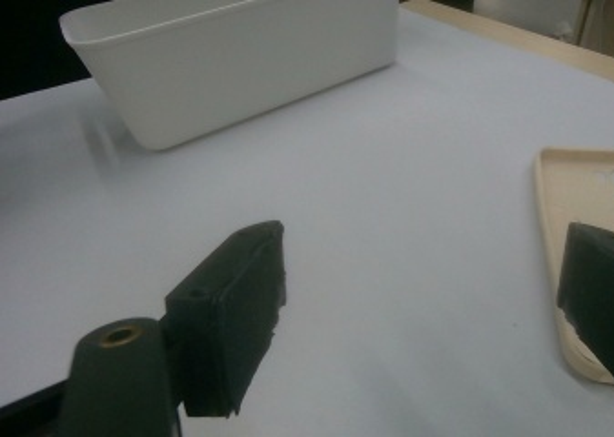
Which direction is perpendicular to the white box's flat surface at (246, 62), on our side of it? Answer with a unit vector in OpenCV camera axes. [0.45, 0.55, -0.70]
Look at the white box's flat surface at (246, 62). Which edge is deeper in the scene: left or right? Right.
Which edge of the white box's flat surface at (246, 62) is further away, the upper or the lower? Lower.
